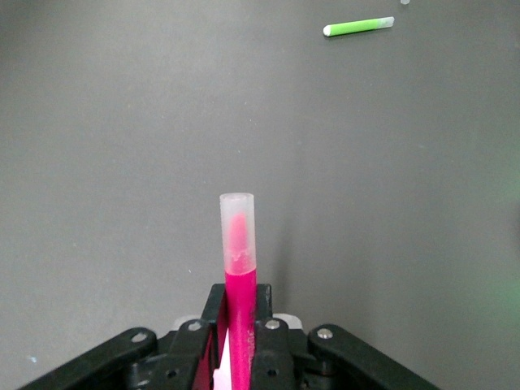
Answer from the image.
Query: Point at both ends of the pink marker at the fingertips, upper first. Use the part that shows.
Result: (238, 193) and (243, 389)
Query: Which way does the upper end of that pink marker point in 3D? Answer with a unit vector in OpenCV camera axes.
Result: x=-0.02, y=-0.99, z=-0.10
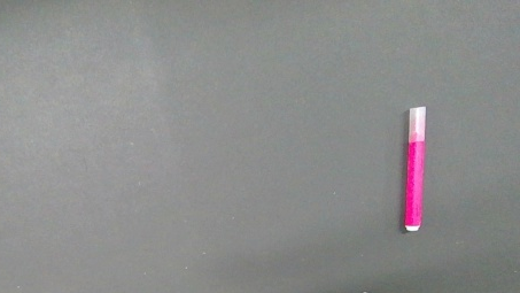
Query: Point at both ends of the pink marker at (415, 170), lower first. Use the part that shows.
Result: (412, 230) and (418, 107)
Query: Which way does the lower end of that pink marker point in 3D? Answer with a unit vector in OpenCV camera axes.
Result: x=0.07, y=1.00, z=-0.01
